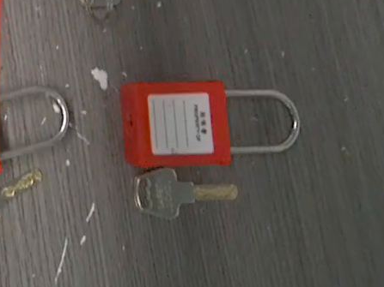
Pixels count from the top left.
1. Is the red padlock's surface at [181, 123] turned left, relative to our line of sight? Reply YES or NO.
NO
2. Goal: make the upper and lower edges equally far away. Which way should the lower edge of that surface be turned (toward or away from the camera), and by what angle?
0 degrees
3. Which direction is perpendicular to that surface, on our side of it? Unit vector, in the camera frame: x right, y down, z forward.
x=0.43, y=0.03, z=-0.90
